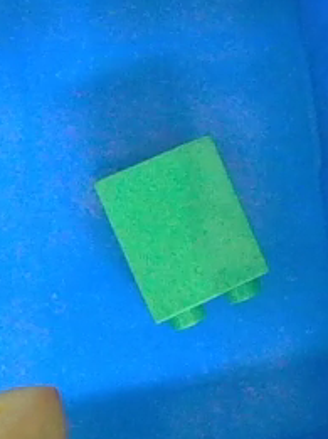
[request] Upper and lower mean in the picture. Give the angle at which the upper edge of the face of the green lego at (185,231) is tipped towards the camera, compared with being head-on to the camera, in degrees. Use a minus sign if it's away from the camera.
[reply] 2
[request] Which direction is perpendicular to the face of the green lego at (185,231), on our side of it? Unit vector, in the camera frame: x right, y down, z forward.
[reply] x=-0.02, y=0.01, z=-1.00
